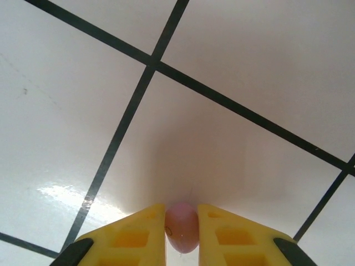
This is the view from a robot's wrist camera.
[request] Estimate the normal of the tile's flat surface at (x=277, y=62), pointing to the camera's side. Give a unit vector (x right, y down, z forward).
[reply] x=0.06, y=0.24, z=-0.97
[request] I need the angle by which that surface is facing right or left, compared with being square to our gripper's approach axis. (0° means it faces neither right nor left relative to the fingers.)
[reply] right by 4°
